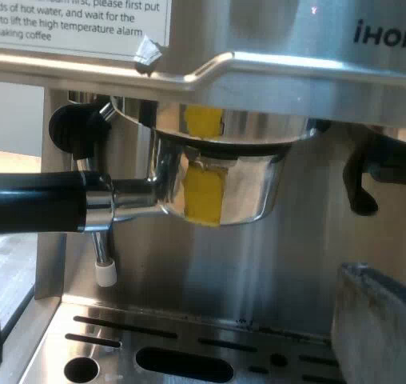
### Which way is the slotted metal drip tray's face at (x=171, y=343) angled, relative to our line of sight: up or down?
Up

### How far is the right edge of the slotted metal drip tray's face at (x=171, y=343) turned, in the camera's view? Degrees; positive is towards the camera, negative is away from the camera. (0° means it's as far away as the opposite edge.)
-8

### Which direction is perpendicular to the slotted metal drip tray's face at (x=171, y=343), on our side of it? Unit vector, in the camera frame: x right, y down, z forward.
[0.12, -0.91, -0.40]

